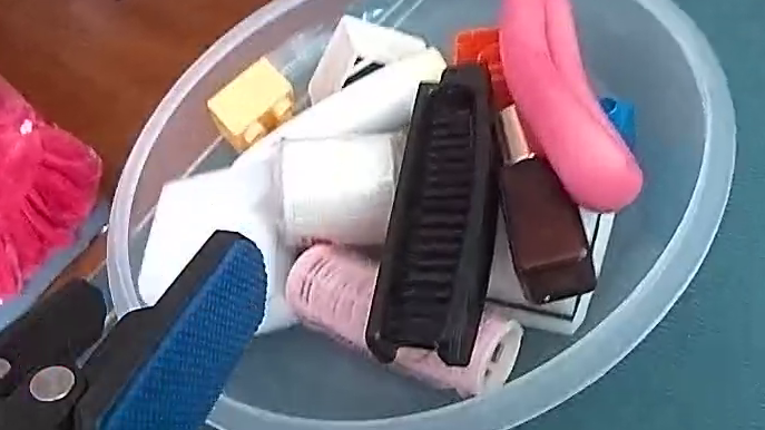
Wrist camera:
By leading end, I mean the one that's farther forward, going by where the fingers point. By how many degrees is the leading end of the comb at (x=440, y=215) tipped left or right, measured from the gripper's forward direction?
0°
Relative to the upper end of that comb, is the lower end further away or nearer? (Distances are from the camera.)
nearer
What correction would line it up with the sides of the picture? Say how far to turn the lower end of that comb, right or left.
turn it 7° right
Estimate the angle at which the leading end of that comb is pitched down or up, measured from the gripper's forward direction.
24° up
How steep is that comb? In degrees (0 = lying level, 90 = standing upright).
1°
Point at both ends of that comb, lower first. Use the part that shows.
(x=424, y=367) and (x=460, y=62)
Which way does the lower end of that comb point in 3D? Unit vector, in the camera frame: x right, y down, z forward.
[-0.16, 0.80, -0.58]
